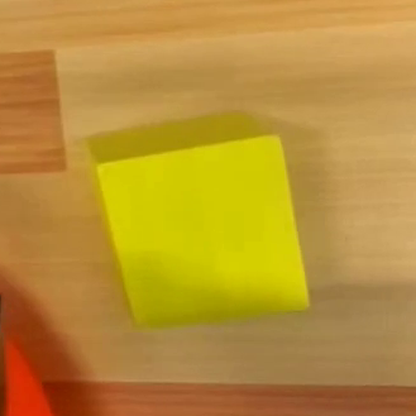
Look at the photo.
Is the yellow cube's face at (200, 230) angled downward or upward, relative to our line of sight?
Down
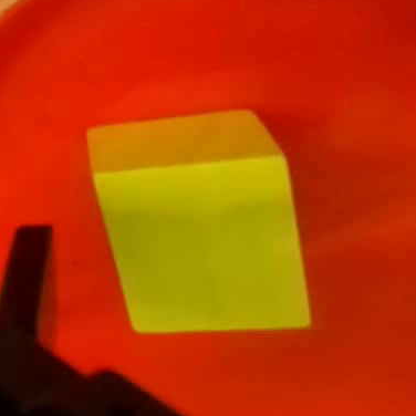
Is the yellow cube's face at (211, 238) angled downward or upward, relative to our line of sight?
Down
